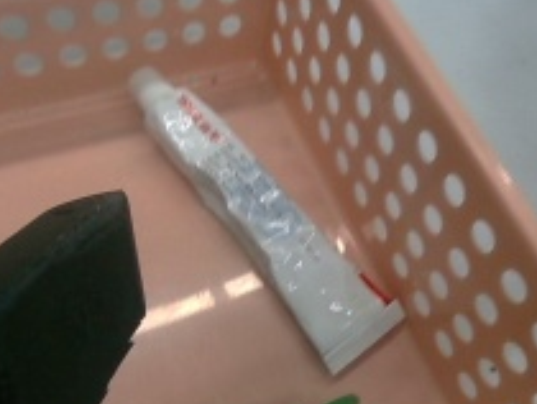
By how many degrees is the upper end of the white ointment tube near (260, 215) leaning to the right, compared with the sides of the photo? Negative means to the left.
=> -39
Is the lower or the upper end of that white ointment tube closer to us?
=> Lower.
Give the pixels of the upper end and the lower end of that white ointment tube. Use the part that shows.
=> (141, 71) and (369, 347)
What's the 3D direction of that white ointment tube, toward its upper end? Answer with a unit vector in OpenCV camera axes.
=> [-0.61, -0.74, 0.28]
